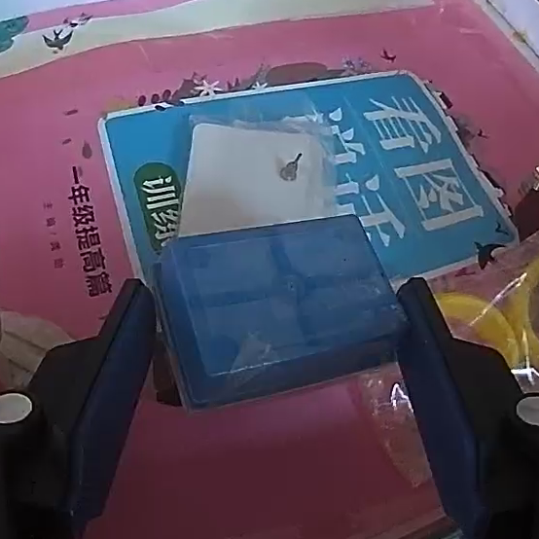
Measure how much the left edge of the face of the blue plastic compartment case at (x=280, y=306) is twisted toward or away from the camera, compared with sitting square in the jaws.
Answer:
11 degrees toward
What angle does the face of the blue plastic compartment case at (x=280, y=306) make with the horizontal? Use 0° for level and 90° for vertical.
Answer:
5 degrees
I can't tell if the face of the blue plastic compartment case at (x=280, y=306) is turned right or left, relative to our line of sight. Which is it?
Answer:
Right
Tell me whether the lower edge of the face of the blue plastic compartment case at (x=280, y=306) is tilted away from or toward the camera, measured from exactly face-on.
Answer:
Toward
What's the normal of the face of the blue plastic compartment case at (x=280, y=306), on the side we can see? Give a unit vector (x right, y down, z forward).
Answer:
[0.20, -0.46, -0.87]
